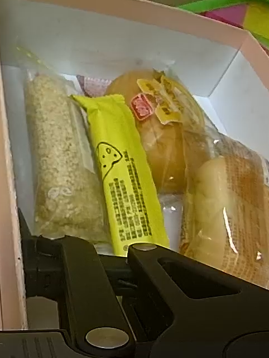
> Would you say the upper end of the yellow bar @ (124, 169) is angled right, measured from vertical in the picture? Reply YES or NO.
NO
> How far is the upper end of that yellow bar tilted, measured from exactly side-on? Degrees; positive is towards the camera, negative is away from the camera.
-27
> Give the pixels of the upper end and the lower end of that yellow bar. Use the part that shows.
(102, 86) and (142, 253)
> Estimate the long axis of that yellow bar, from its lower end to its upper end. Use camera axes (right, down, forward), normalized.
[-0.23, -0.88, 0.41]
